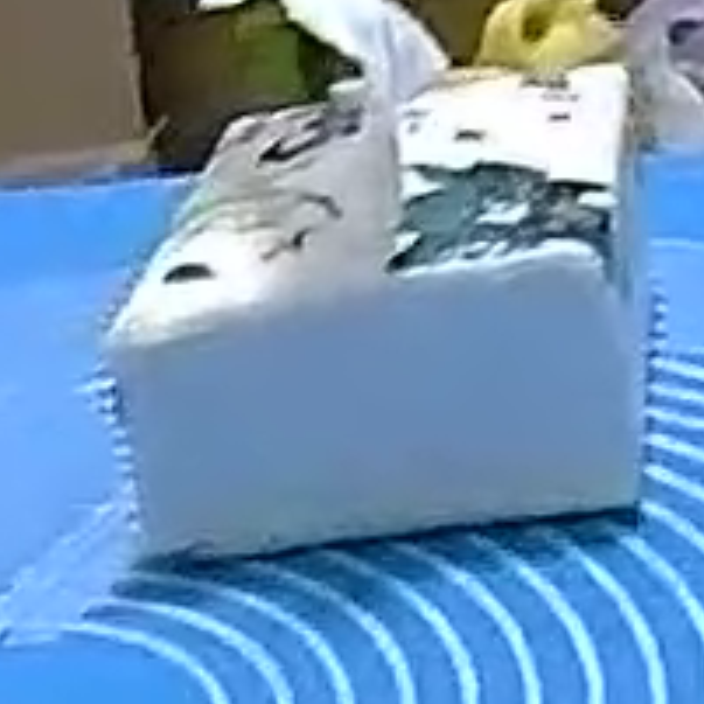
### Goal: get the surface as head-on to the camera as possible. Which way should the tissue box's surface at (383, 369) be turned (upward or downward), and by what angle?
Turn it 16° upward

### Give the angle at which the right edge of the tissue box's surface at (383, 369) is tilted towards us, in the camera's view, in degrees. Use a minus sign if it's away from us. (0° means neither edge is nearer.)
6

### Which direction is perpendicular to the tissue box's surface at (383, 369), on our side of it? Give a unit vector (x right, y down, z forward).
[-0.11, 0.27, -0.96]

